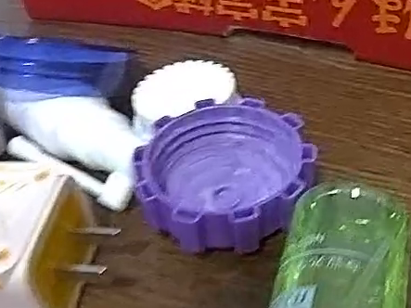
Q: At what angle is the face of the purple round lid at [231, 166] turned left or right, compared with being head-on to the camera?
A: Left by 11°
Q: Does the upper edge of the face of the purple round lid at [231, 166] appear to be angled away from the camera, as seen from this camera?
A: Yes
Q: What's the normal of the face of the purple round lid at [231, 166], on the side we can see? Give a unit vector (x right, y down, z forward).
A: (-0.17, -0.70, -0.70)
